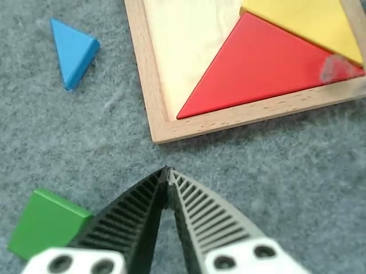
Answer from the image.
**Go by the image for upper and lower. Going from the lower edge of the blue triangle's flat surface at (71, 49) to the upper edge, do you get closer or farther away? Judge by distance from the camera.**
farther away

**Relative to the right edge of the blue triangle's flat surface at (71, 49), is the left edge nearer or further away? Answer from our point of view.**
further away

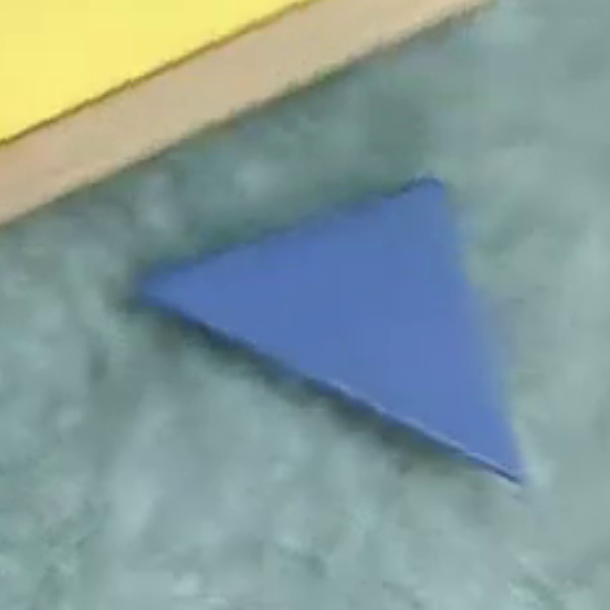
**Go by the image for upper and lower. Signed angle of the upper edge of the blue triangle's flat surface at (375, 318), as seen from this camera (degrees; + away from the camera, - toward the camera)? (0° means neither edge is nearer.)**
2

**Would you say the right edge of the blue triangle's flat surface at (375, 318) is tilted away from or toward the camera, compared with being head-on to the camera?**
away

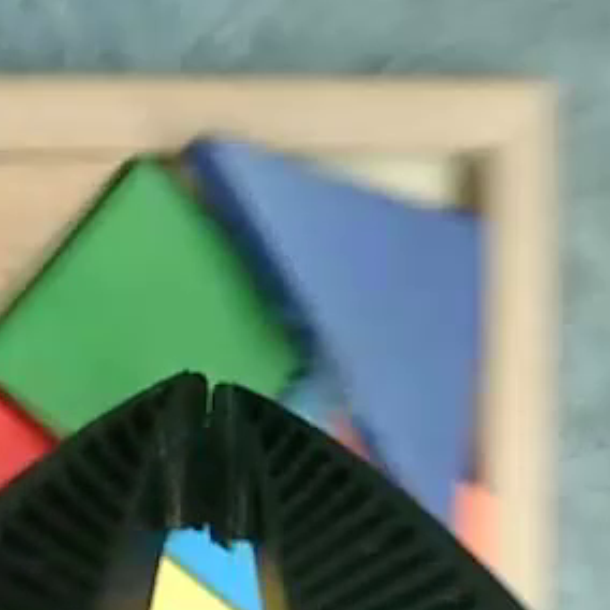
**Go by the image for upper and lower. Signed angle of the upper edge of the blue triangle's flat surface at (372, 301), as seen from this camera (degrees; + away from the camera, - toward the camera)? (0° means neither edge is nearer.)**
-5

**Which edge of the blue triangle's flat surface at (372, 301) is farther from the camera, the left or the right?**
right

